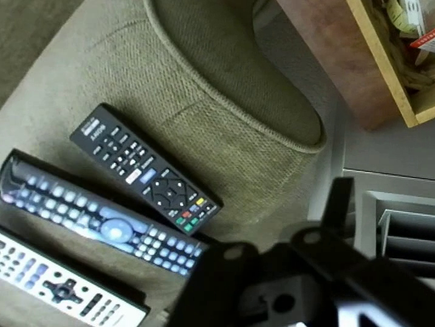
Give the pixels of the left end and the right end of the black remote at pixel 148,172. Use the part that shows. 84,116 and 206,222
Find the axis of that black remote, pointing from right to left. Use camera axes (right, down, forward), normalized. x=-0.72, y=-0.70, z=0.01
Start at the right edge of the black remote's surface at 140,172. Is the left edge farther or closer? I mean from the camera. farther
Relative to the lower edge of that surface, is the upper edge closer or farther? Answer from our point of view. closer
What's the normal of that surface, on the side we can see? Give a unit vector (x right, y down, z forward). x=-0.28, y=0.27, z=-0.92
